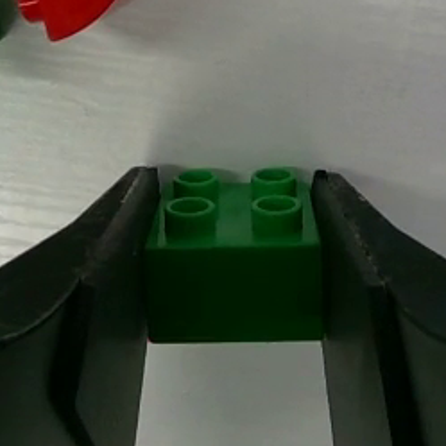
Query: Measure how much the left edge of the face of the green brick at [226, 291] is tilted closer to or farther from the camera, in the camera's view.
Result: Farther from the camera by 1°.
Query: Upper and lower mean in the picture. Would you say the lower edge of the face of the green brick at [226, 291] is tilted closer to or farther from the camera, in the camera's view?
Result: Farther from the camera.
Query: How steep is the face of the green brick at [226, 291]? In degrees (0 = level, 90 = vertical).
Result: 2°.
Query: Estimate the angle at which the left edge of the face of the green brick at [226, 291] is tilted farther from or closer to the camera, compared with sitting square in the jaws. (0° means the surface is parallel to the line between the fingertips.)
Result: Closer to the camera by 1°.
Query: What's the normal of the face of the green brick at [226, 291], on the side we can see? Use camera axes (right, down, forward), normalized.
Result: (-0.02, 0.42, -0.91)
